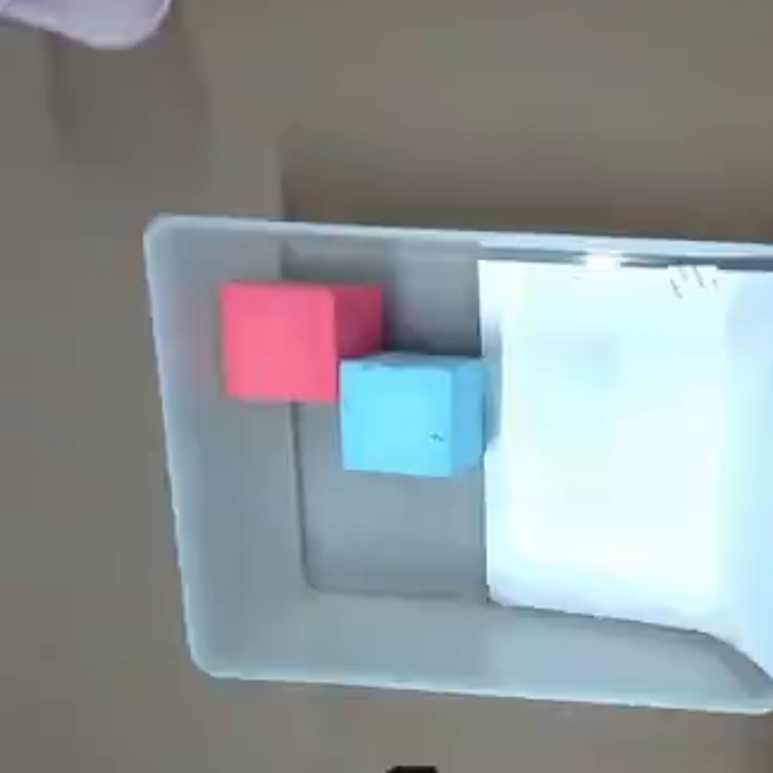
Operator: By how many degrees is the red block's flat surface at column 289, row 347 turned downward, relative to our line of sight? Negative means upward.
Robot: 8
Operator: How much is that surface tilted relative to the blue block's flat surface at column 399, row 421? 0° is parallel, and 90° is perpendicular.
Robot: 2°.
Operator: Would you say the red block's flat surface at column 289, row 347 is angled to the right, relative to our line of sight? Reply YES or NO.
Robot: NO
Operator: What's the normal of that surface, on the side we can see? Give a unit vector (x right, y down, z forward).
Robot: x=-0.39, y=0.15, z=-0.91
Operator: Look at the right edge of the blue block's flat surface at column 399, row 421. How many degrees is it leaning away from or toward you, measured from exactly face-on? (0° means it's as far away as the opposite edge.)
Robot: Toward by 22°.
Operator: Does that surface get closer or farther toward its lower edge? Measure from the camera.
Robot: Farther.
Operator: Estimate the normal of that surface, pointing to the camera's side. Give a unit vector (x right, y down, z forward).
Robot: x=-0.38, y=0.13, z=-0.91
